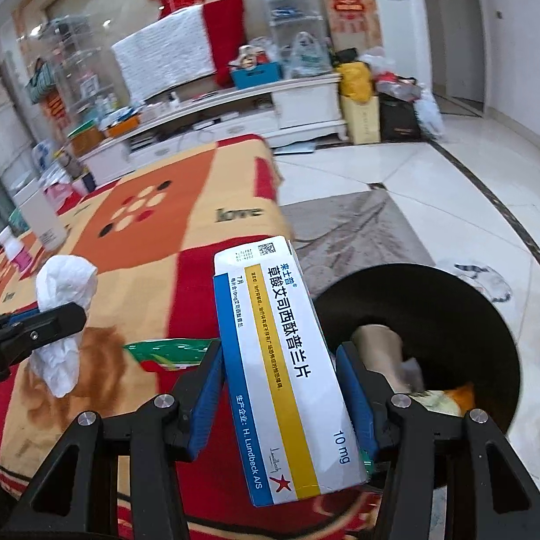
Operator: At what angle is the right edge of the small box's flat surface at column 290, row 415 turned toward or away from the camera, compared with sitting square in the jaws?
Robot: Toward by 10°.
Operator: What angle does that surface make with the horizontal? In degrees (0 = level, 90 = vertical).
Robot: 8°.
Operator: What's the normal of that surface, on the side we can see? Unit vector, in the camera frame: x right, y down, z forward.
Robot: [-0.20, -0.59, -0.79]
